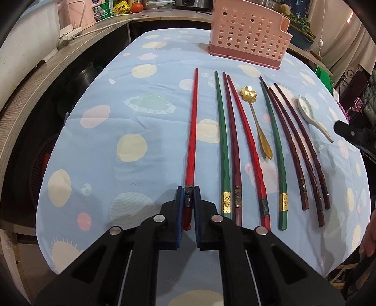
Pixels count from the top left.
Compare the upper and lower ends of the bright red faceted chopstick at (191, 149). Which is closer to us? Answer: the lower end
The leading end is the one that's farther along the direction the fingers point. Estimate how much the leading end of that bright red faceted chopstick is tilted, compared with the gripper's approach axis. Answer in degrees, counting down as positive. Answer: -47
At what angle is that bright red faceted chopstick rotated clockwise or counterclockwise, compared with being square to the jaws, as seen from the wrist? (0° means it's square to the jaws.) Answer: 5° clockwise
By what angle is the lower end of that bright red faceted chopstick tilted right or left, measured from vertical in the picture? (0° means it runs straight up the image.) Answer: 4° left
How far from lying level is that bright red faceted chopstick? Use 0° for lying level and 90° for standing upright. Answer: 0°
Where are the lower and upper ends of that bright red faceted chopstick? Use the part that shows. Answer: (186, 230) and (196, 67)
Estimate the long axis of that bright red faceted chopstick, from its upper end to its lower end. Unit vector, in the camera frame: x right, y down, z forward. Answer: [-0.07, 0.88, -0.46]
